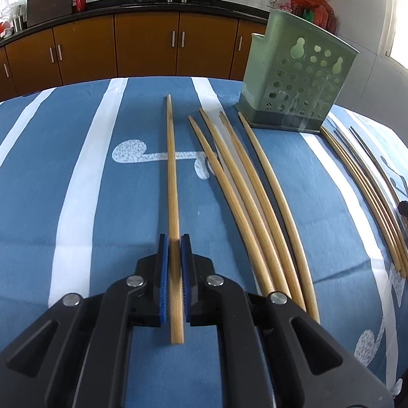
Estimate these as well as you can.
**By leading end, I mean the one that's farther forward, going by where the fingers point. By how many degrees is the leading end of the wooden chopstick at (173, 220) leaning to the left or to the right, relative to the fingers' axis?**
2 degrees to the left.

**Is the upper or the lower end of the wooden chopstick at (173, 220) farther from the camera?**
The upper end.

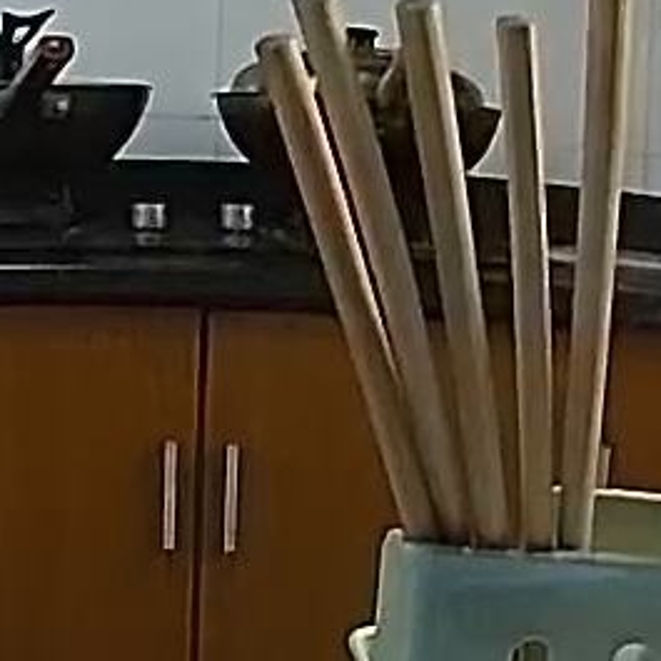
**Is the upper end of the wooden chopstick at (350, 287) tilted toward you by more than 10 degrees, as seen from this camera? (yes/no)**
Yes.

